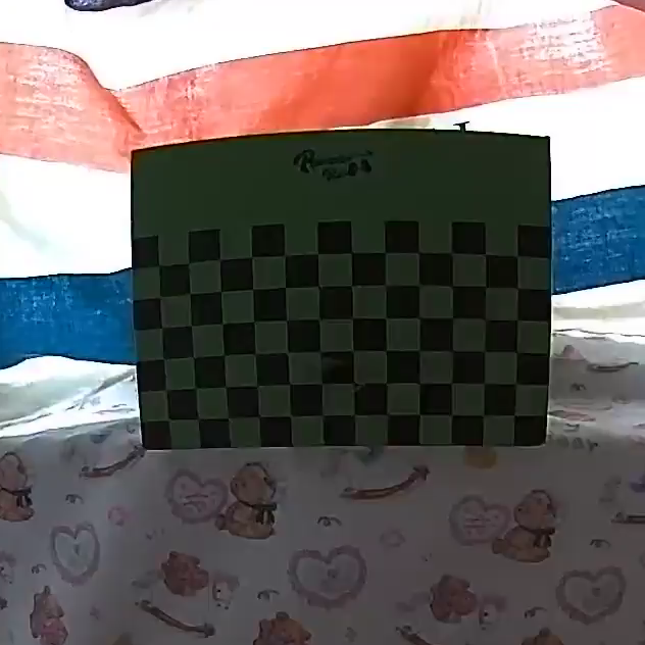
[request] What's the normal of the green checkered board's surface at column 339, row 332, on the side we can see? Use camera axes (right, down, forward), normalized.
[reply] x=-0.08, y=0.05, z=-1.00
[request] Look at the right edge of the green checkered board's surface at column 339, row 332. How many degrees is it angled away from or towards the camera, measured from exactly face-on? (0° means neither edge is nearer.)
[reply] 3° towards
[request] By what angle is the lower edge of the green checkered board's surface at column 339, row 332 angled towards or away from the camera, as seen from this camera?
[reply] 4° away
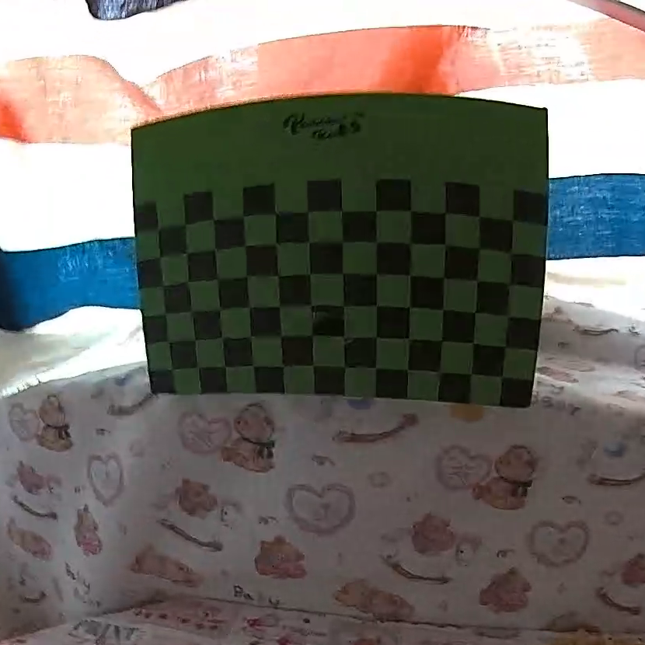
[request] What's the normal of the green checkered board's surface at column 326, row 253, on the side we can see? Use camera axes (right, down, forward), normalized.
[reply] x=-0.17, y=0.16, z=-0.97
